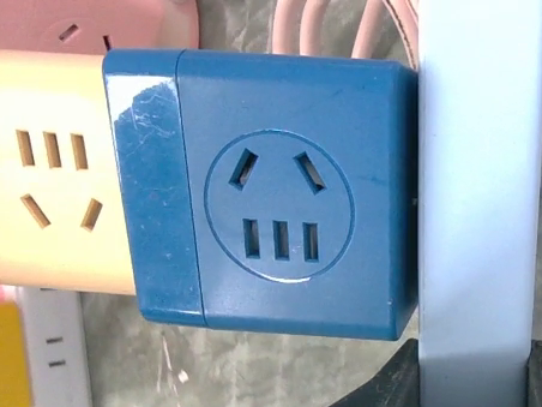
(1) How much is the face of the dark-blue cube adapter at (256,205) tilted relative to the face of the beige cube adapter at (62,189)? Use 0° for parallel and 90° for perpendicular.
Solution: 2 degrees.
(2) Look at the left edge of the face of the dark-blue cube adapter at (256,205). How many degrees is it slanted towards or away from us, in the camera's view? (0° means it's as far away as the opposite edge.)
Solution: 27 degrees away from us.
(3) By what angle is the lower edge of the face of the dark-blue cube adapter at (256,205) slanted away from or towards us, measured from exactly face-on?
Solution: 10 degrees away from us.
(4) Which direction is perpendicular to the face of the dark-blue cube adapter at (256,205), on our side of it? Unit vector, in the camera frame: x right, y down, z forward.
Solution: (-0.43, 0.15, -0.89)
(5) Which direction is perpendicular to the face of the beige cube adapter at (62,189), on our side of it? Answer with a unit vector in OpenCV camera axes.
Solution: (-0.46, 0.15, -0.88)
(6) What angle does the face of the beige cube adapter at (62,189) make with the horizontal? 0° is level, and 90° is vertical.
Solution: 21 degrees.
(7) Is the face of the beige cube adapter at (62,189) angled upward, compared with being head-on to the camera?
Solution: Nope.
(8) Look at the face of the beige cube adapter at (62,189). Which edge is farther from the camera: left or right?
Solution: The left edge.
